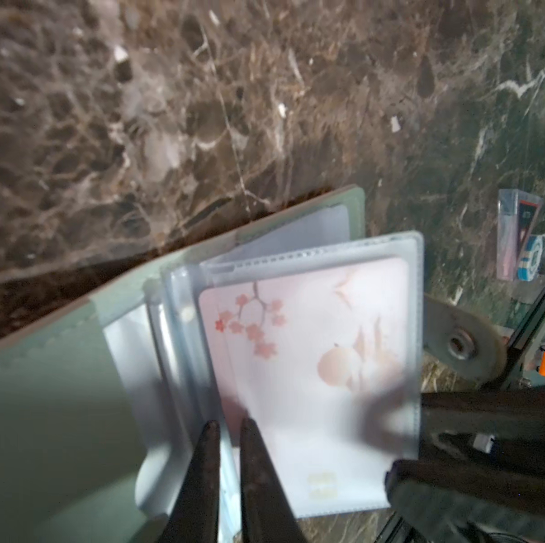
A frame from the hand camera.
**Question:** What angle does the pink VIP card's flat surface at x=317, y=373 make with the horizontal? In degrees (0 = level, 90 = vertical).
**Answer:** 35°

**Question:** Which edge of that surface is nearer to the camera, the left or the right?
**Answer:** left

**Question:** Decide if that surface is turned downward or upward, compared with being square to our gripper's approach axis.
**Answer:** up

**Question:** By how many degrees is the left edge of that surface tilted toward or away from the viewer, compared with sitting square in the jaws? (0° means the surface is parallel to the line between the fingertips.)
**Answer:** 2° away

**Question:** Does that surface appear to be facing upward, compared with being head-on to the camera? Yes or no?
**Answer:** no

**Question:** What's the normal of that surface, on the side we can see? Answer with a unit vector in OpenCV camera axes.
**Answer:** [0.12, 0.34, -0.93]

